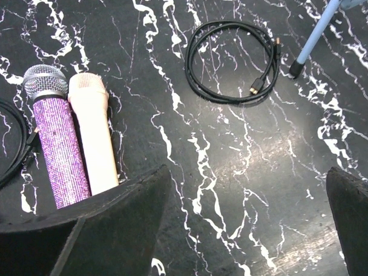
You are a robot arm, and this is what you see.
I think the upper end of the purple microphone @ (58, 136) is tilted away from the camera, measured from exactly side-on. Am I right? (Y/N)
Y
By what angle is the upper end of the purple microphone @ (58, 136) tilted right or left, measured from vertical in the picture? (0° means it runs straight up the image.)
left by 14°
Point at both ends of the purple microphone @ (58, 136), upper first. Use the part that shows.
(40, 65) and (75, 204)
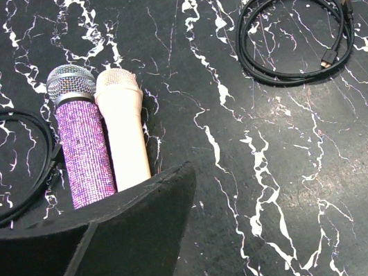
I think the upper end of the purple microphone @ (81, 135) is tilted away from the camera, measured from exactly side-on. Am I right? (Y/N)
Y
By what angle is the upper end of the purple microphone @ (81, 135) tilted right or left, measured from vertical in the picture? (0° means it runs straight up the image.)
left by 14°
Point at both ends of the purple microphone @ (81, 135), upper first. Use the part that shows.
(63, 64) and (98, 202)
